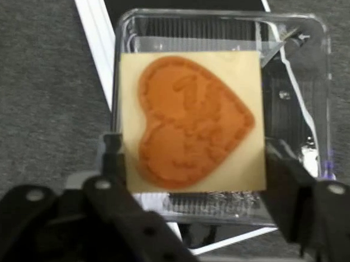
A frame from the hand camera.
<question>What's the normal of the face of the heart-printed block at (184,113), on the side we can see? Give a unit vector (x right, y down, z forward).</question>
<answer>(0.17, -0.05, -0.98)</answer>
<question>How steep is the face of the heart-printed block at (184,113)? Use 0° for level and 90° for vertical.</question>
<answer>5 degrees.</answer>
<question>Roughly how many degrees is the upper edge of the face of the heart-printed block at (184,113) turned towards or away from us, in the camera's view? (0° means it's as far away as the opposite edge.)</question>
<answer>5 degrees away from us.</answer>
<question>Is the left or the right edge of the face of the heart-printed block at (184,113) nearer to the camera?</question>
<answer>The left edge.</answer>
